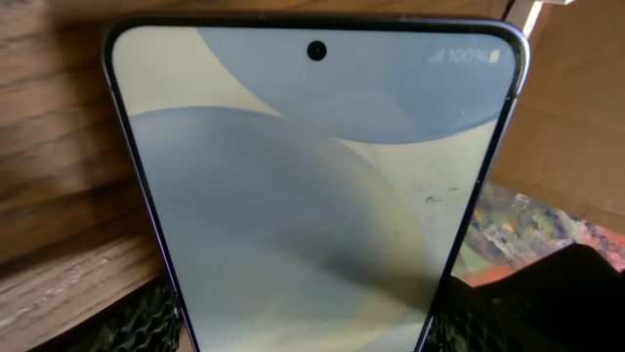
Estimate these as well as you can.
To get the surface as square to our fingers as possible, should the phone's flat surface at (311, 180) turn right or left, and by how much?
turn it 1 degree left
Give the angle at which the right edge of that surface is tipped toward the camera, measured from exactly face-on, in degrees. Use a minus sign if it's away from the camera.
0
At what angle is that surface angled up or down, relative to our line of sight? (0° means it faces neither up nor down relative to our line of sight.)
30 degrees down
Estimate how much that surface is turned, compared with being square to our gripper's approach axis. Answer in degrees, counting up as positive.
-3
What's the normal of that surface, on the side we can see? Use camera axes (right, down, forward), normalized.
x=0.00, y=0.49, z=-0.87
